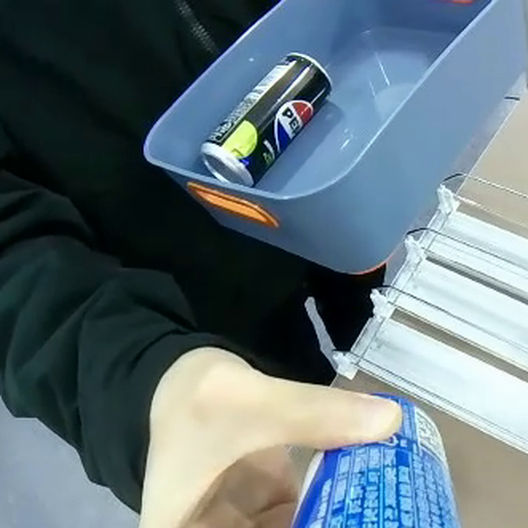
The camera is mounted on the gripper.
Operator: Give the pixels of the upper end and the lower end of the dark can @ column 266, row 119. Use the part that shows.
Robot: column 318, row 64 and column 217, row 177
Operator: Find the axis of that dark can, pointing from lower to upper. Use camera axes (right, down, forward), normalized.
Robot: x=0.58, y=-0.78, z=0.24
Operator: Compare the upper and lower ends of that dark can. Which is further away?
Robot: upper
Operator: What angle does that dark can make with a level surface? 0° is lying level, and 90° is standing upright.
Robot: 2°
